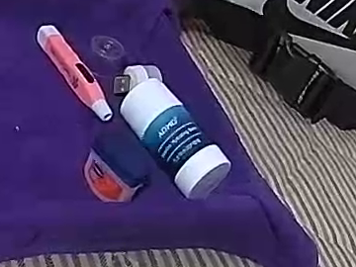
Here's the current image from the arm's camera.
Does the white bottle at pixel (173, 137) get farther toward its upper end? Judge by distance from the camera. Yep
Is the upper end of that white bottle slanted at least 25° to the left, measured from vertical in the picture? Yep
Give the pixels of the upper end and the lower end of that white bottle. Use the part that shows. (132, 84) and (212, 191)
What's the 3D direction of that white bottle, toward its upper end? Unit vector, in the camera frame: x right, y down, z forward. [-0.58, -0.72, 0.39]
